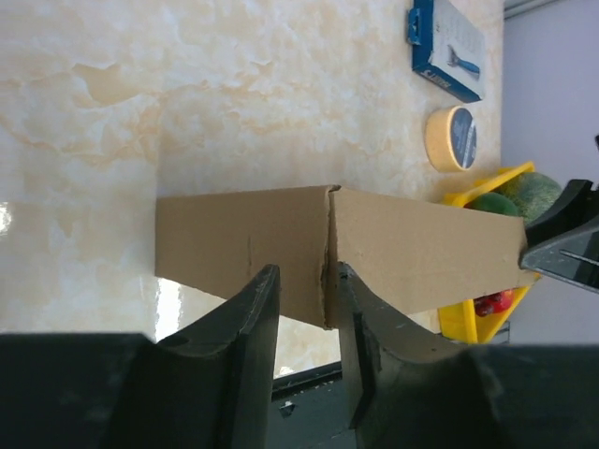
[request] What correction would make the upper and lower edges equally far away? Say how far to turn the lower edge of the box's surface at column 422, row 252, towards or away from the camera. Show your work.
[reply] Normal (right, down, forward): [0.68, -0.06, -0.73]
Result: Turn it away from the camera by 2 degrees
